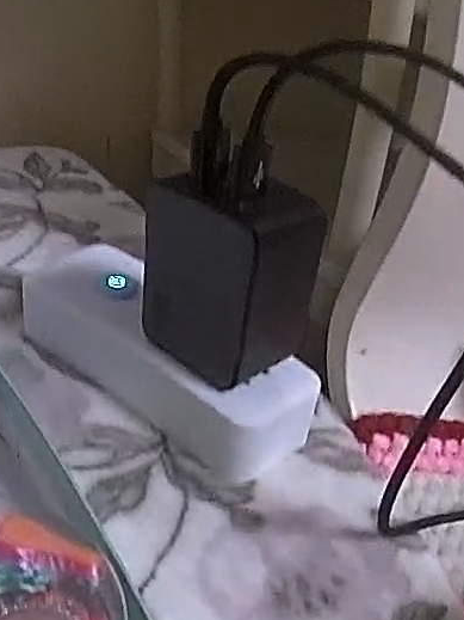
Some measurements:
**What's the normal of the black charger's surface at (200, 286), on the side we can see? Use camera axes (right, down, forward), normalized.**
x=-0.61, y=0.36, z=-0.71

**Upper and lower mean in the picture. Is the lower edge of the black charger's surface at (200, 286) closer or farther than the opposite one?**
Farther.

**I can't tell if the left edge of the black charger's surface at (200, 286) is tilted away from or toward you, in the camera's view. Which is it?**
Away.

